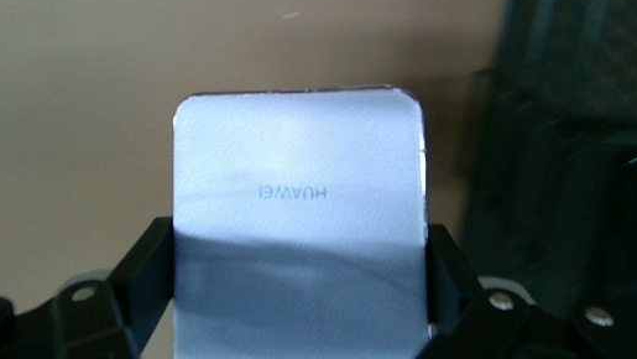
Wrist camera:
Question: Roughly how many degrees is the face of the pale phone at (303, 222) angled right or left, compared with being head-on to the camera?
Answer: 8° left

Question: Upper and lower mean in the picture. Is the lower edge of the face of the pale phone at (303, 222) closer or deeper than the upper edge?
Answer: deeper

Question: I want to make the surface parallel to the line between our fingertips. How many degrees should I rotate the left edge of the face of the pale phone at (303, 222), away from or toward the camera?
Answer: turn it 4° toward the camera

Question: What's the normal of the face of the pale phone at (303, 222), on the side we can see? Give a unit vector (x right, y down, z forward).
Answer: [-0.11, 0.15, -0.98]

